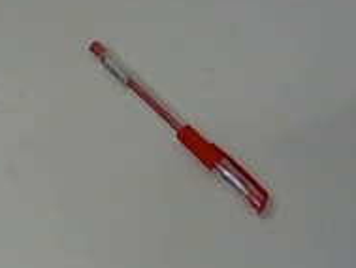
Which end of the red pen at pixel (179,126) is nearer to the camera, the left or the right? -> The right end.
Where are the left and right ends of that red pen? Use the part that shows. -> (90,45) and (269,207)
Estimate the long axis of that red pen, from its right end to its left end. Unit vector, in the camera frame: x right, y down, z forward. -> (-0.65, -0.60, 0.46)
